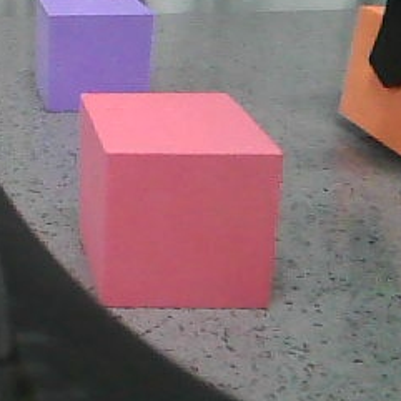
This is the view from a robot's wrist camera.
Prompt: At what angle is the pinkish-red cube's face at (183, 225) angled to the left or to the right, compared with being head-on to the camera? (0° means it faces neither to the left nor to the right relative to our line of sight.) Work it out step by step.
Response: Normal (right, down, forward): [0.23, 0.46, -0.86]
Result: 14 degrees right.

